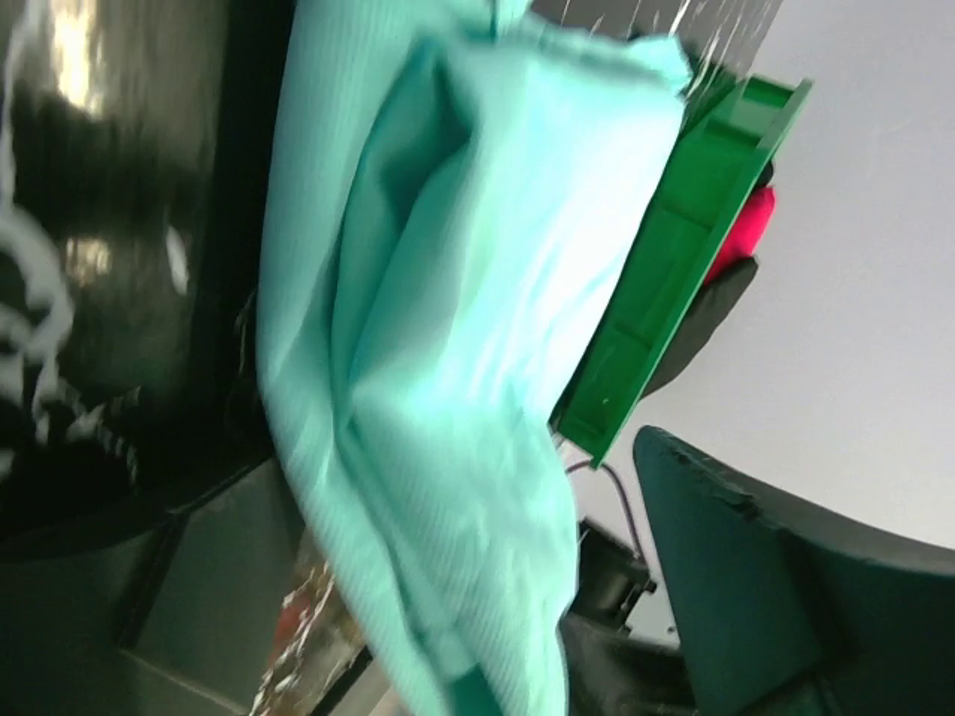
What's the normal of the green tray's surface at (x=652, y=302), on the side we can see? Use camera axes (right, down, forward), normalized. x=-0.69, y=0.41, z=-0.60
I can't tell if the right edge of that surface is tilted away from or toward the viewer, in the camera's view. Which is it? Toward.
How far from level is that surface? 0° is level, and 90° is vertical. 78°.
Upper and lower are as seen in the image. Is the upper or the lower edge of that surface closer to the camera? Upper.
